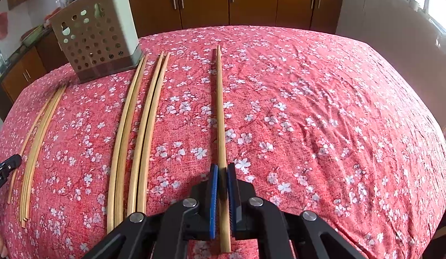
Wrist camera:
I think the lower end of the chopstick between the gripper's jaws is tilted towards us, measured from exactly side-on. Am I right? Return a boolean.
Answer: true
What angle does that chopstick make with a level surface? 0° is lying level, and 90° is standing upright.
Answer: 0 degrees
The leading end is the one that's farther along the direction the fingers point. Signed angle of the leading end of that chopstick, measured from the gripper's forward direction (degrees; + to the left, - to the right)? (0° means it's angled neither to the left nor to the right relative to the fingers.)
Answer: 2
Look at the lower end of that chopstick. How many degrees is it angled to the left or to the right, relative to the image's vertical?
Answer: 2 degrees to the right
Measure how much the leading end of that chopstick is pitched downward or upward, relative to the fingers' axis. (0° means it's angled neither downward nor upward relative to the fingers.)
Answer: 36 degrees upward
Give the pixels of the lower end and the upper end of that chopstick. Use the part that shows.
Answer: (x=225, y=252) and (x=218, y=45)
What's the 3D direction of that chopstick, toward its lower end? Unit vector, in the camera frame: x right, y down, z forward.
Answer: [0.03, 0.79, -0.61]
